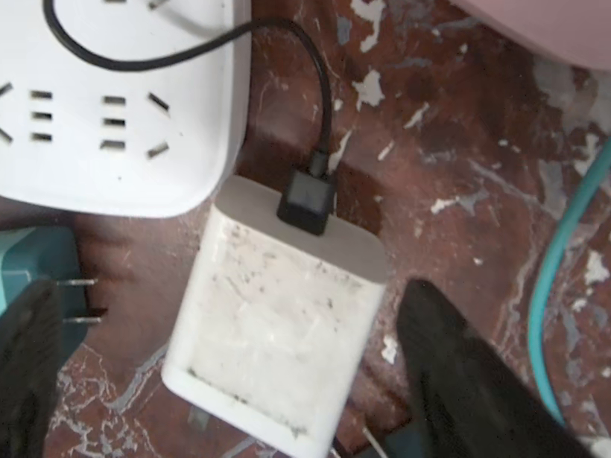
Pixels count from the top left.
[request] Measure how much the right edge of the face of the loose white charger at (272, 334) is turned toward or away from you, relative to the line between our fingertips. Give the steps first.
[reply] Normal (right, down, forward): [-0.07, 0.40, -0.91]
Line between the fingertips: [0.99, -0.04, 0.16]
Result: 13° toward me.
